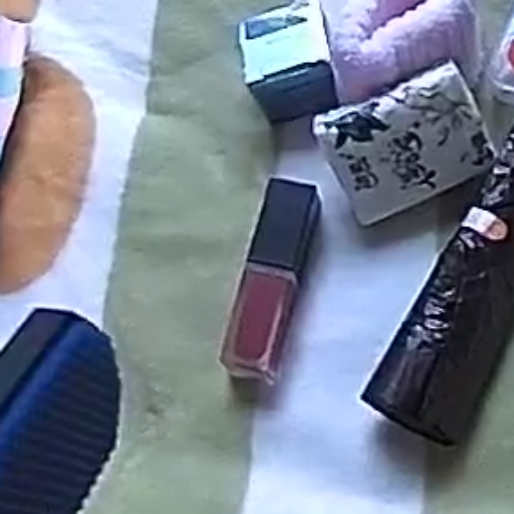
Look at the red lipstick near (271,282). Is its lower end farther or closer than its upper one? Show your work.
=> Ends: lower (248,384); upper (296,180)
Axis, upper to lower (right, down, forward): [-0.24, 0.94, -0.25]
Result: closer
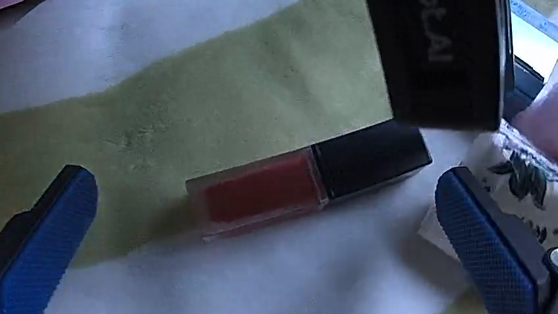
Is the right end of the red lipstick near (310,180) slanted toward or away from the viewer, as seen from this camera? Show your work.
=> Ends: right (423,135); left (194,216)
Axis, left to right (right, down, forward): [0.95, -0.31, 0.09]
Result: away
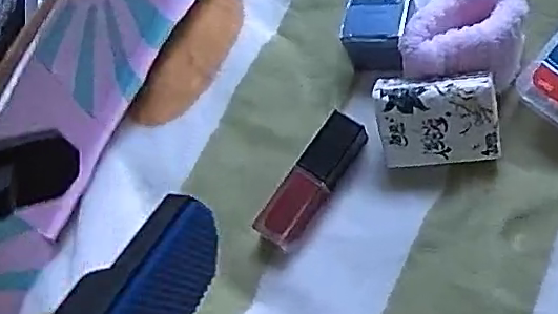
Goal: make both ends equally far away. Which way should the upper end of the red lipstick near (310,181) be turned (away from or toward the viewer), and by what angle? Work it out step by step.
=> Ends: upper (354,120); lower (267,242)
Axis, lower to upper (right, down, forward): [0.60, -0.80, 0.08]
Result: turn it 5 degrees toward the viewer
